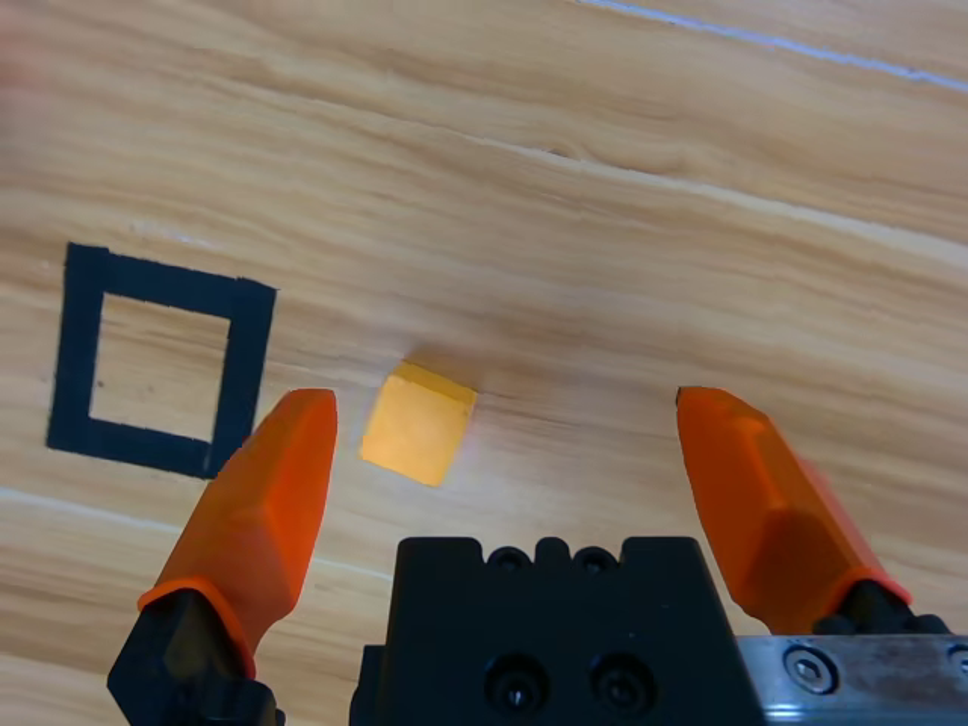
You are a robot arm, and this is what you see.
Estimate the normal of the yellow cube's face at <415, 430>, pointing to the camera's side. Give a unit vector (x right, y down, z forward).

x=-0.01, y=0.12, z=-0.99

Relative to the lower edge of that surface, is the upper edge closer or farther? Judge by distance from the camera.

Closer

